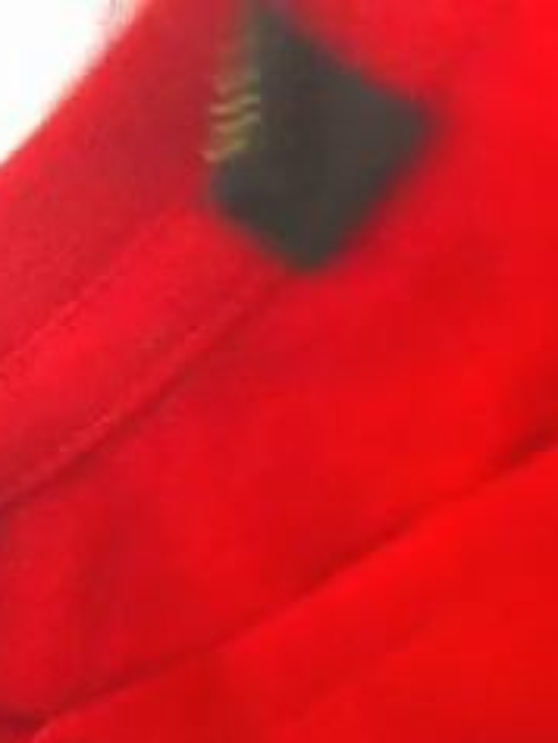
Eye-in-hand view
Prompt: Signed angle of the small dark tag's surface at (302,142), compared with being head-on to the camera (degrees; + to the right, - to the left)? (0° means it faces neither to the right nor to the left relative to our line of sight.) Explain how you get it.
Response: Normal (right, down, forward): (-0.02, 0.28, -0.96)
Result: 0

